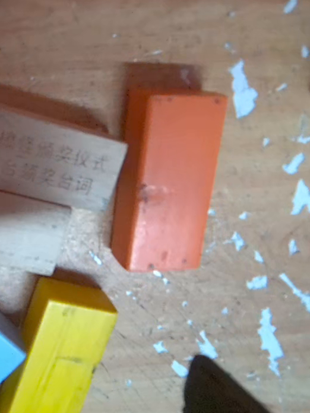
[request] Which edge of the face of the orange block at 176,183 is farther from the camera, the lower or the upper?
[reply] Lower.
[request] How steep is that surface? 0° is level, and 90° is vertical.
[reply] 1°.
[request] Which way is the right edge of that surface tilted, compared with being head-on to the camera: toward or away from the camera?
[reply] Away.
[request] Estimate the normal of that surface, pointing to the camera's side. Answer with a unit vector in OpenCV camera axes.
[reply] [0.50, 0.37, -0.79]
